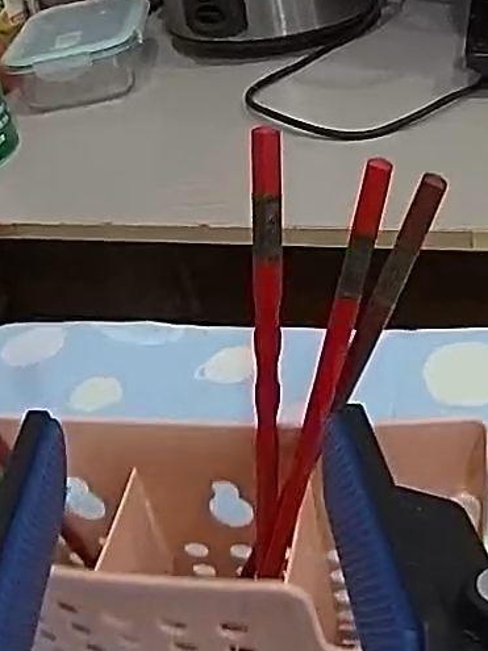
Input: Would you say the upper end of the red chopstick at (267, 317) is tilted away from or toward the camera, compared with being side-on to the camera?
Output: Toward
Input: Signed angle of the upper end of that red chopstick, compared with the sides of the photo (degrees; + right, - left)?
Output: 0
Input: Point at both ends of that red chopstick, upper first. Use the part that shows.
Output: (265, 125) and (266, 508)
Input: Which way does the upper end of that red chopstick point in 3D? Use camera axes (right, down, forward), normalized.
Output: [-0.01, -0.95, -0.30]
